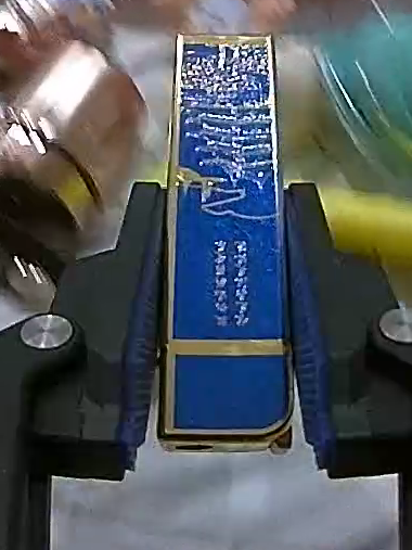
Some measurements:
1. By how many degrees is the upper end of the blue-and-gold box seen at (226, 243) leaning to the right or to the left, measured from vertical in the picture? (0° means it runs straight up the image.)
0°.
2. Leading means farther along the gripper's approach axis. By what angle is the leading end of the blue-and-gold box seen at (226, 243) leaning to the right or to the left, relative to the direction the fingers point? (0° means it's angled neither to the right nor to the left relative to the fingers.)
Right by 1°.
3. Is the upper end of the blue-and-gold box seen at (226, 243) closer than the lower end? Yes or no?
No.
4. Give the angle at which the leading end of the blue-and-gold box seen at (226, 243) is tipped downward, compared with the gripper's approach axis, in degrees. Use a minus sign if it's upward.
-34
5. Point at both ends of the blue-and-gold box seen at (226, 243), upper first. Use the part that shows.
(227, 36) and (224, 448)
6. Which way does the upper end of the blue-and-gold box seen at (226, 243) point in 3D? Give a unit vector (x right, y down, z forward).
[0.02, -0.94, 0.35]
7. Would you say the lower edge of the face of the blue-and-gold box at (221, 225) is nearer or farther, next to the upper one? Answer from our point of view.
Nearer.
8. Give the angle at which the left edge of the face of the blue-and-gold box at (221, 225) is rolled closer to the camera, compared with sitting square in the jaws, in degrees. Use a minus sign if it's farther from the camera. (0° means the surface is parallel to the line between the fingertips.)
-1
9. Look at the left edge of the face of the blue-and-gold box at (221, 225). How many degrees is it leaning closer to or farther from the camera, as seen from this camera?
0°.
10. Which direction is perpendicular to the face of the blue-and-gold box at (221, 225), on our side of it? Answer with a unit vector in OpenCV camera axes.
[-0.02, -0.36, -0.93]
